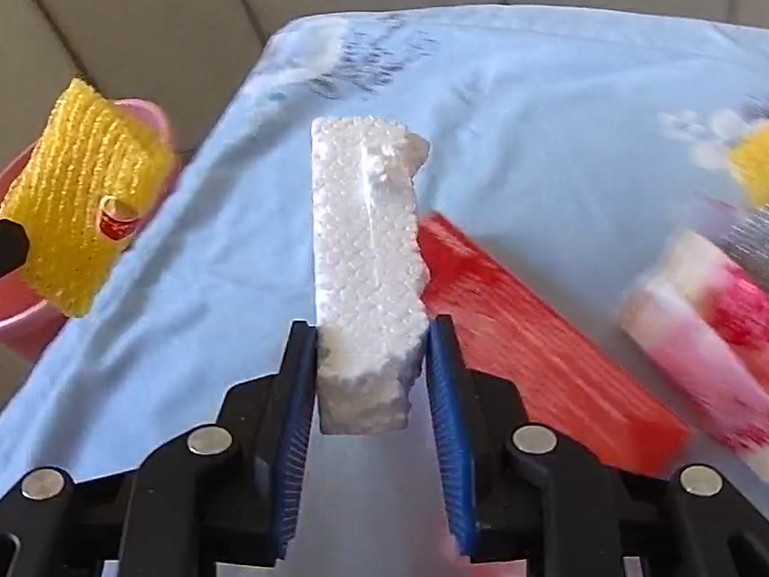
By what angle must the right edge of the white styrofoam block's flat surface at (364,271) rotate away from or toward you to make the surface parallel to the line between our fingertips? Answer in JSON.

{"turn": "away", "degrees": 4}

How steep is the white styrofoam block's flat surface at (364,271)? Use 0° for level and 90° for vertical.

14°

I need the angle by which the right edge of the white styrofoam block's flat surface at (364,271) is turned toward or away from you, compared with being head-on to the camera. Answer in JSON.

{"direction": "toward", "degrees": 5}

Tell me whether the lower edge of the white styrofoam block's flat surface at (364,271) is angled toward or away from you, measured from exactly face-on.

toward

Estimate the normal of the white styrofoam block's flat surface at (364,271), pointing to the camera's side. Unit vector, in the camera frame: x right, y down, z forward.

x=-0.04, y=-0.52, z=-0.85

